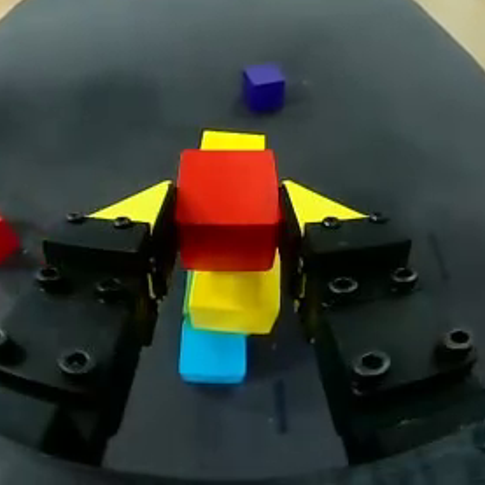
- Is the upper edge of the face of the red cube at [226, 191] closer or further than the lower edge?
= further
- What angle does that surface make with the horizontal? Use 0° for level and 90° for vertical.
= 2 degrees
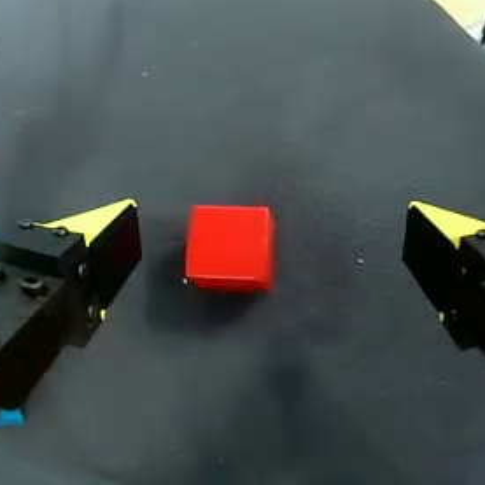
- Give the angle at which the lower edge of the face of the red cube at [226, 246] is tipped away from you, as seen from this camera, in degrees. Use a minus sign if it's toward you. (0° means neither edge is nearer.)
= -15
